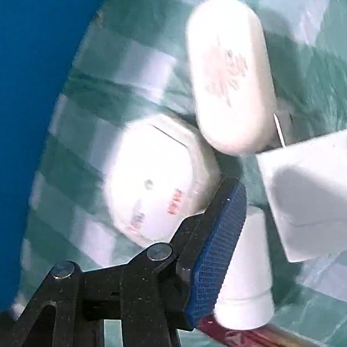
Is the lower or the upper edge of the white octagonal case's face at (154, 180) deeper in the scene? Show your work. Normal (right, down, forward): (-0.45, 0.11, -0.88)
Result: lower
